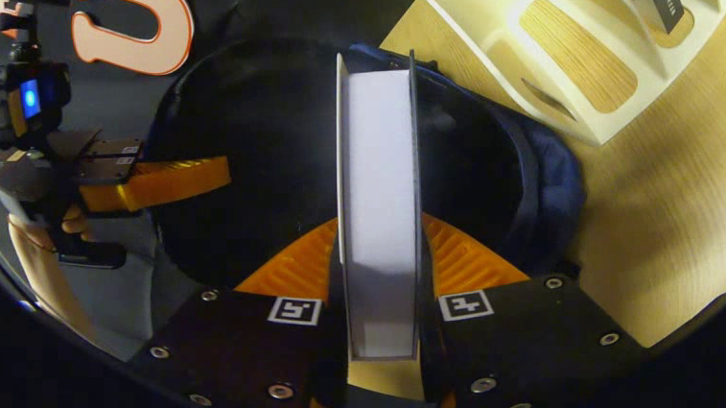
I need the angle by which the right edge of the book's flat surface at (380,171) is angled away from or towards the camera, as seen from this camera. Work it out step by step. Normal (right, down, forward): [-0.17, 0.08, -0.98]
Result: towards by 7 degrees
